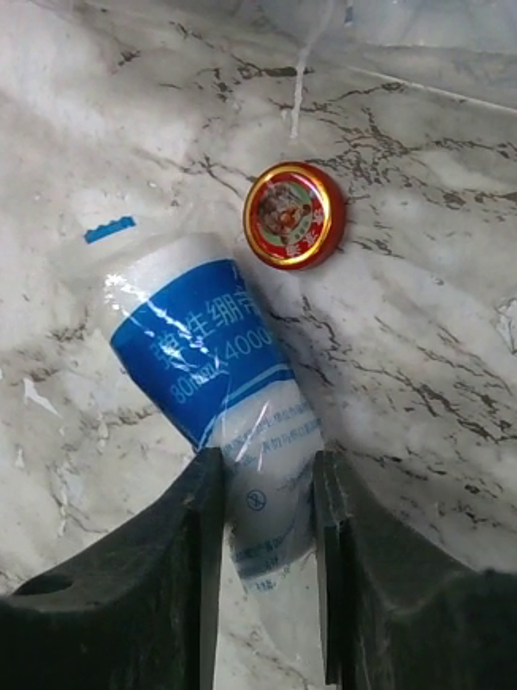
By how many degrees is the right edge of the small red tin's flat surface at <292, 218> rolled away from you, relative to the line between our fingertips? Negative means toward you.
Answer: -27
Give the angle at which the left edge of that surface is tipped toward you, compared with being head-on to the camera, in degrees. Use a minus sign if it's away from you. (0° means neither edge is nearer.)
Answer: -27
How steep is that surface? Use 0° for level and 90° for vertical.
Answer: 2°
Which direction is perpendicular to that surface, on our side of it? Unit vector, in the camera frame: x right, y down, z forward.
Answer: x=-0.49, y=0.05, z=-0.87
